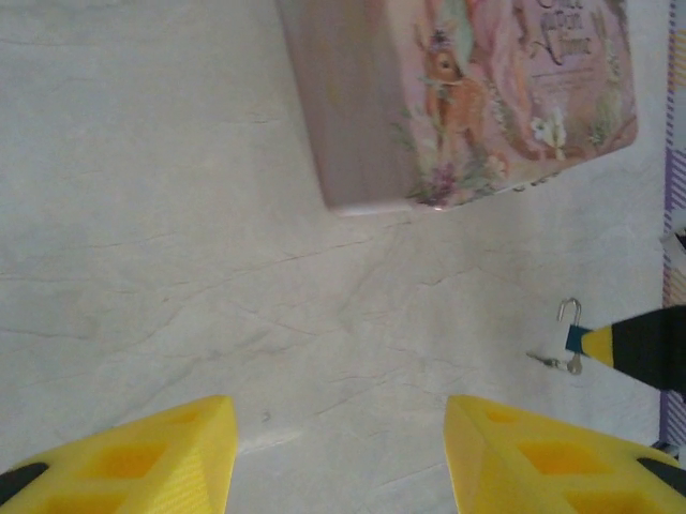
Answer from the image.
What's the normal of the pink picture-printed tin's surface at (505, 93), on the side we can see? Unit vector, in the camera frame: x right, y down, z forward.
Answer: [0.58, 0.02, -0.82]
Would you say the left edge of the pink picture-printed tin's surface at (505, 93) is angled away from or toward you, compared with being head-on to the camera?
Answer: toward
